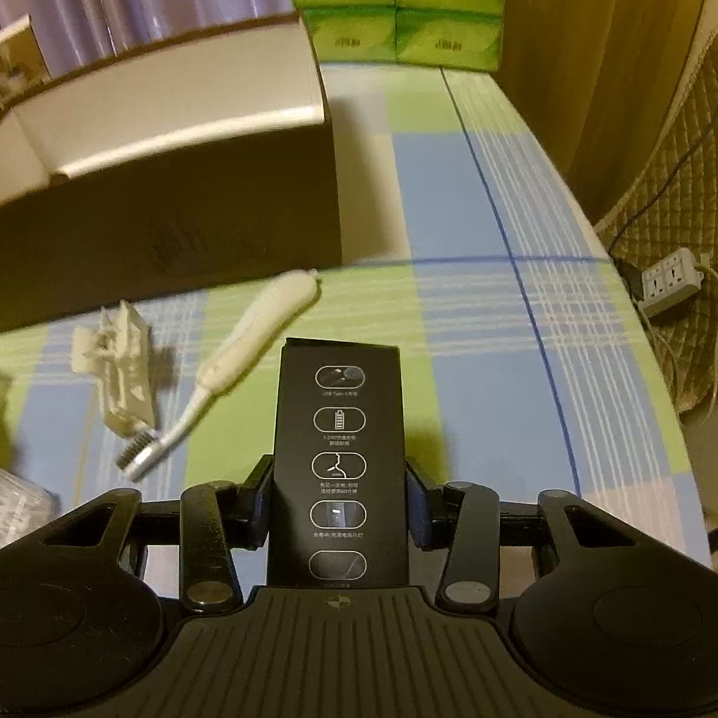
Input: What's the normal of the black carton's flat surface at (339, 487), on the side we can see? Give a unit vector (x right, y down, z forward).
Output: (0.08, -0.54, -0.84)
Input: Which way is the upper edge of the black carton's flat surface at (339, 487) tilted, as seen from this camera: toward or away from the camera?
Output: Away from the camera
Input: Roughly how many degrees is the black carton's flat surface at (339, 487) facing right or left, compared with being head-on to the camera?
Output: 2 degrees right
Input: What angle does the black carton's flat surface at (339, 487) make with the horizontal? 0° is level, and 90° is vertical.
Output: 7 degrees
